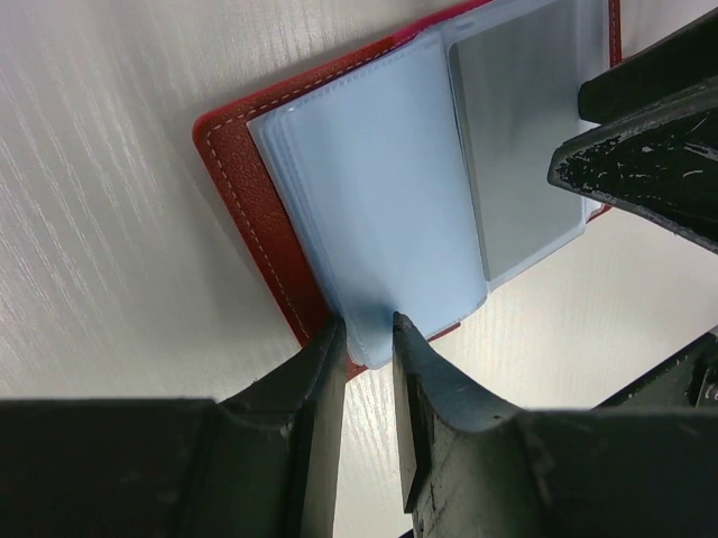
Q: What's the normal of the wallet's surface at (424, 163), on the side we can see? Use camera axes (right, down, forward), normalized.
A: x=0.46, y=0.37, z=-0.81
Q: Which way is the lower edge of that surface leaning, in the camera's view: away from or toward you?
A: Away from me
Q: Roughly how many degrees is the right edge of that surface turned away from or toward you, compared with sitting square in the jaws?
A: 29° away from me
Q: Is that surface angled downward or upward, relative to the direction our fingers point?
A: Upward
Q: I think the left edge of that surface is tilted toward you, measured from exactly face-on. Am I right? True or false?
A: True
